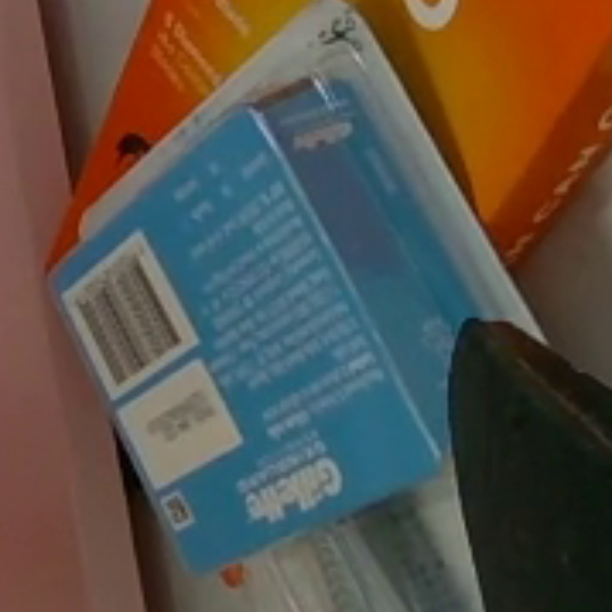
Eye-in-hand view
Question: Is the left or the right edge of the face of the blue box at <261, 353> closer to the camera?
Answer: Right

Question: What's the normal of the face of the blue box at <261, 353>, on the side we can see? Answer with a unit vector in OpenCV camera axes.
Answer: (-0.67, 0.30, -0.68)

